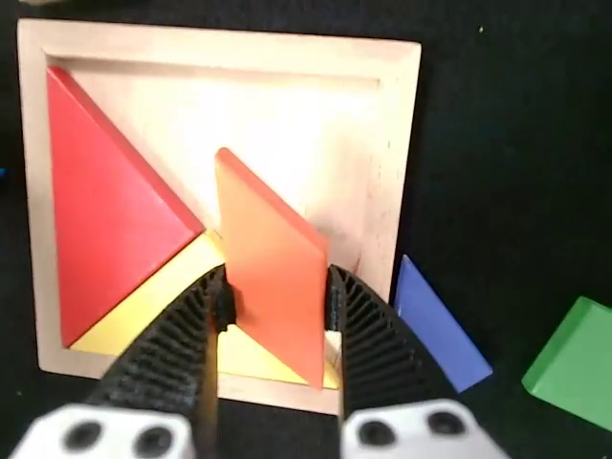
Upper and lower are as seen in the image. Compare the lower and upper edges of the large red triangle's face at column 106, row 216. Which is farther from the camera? Lower.
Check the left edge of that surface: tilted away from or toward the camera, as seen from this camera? Away.
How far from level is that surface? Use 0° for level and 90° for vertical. 2°.
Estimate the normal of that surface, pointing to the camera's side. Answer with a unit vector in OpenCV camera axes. [-0.13, 0.22, -0.97]
